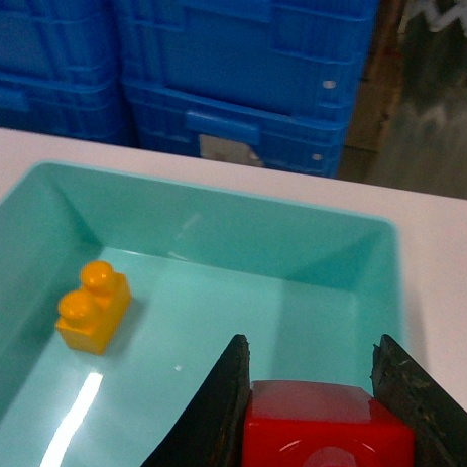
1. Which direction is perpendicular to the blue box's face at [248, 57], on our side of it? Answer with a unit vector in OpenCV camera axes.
(-0.30, 0.72, -0.62)
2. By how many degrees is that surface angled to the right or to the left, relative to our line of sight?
to the left by 18°
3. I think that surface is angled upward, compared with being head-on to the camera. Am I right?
no
